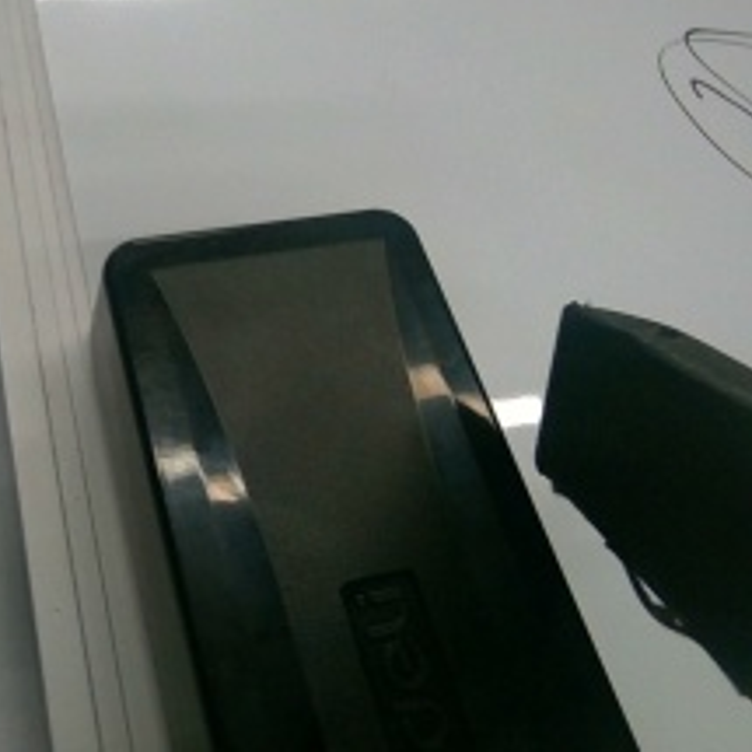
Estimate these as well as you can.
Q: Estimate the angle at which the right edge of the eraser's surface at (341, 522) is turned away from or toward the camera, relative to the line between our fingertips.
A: 5 deg away from the camera.
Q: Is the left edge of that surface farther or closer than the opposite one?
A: Closer.
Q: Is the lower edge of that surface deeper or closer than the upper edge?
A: Closer.
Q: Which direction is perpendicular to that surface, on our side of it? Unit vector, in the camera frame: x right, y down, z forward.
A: [0.34, -0.39, -0.85]
